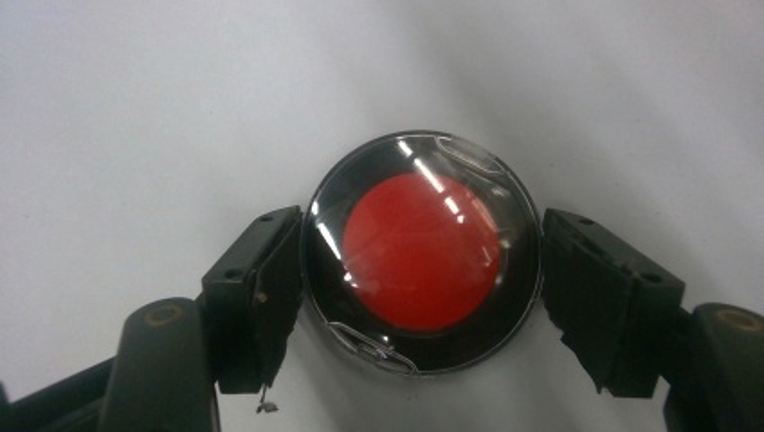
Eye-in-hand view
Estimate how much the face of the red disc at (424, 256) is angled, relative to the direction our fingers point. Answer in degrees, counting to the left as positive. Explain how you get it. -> Normal (right, down, forward): x=0.01, y=-0.12, z=-0.99
Fingers: x=-0.01, y=-0.31, z=0.95
Result: 0
